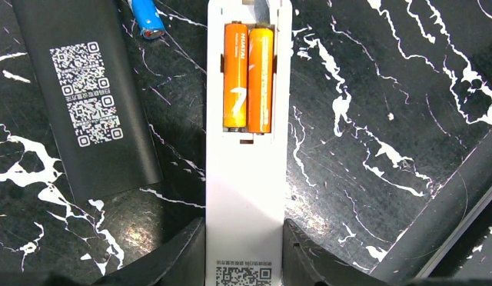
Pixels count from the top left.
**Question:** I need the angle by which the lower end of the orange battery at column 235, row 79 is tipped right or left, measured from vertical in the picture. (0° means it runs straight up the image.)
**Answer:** 1° left

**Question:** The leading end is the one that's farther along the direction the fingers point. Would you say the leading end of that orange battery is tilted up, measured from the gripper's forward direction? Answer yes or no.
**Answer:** yes

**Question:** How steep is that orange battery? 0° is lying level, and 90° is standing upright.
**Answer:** 2°

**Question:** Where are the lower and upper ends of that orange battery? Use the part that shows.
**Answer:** column 234, row 130 and column 237, row 23

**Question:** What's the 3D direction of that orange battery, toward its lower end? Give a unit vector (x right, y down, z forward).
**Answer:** (-0.02, 1.00, -0.07)

